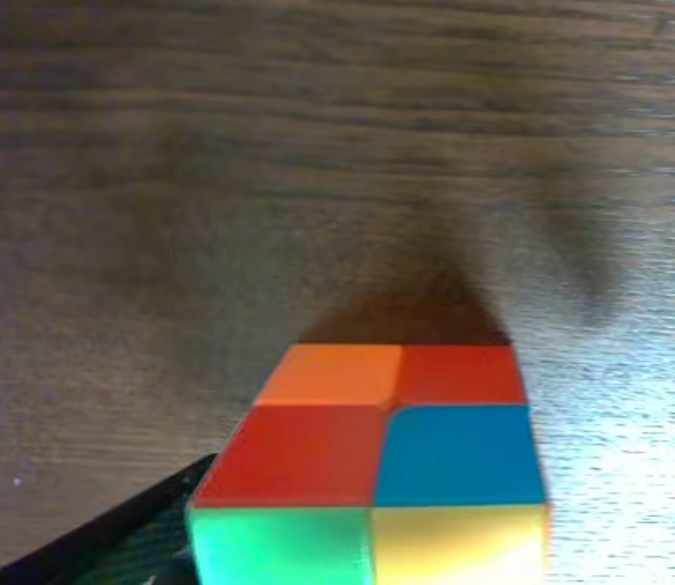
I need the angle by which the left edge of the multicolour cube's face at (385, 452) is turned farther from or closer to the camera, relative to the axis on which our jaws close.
closer to the camera by 1°

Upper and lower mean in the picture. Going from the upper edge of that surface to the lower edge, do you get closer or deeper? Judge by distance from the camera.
closer

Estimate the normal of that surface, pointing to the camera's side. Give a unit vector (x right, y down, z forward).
x=-0.06, y=-0.94, z=-0.33

